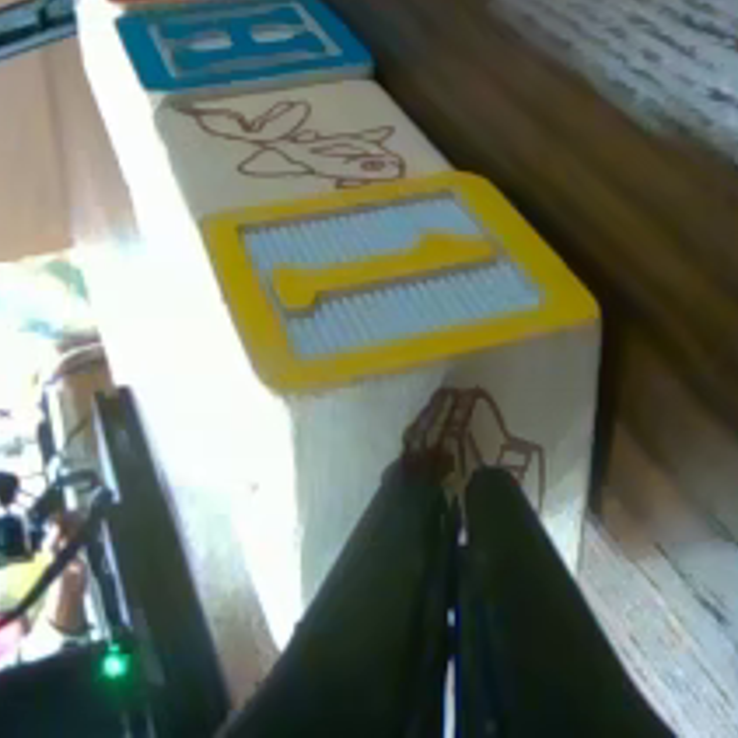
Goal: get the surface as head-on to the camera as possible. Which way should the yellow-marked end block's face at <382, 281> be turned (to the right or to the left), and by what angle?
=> turn it to the right by 3°
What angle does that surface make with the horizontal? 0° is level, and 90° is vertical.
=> 88°
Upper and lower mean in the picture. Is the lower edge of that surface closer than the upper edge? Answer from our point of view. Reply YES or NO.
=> YES
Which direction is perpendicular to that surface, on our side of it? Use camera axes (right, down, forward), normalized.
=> [-0.04, -0.76, -0.64]
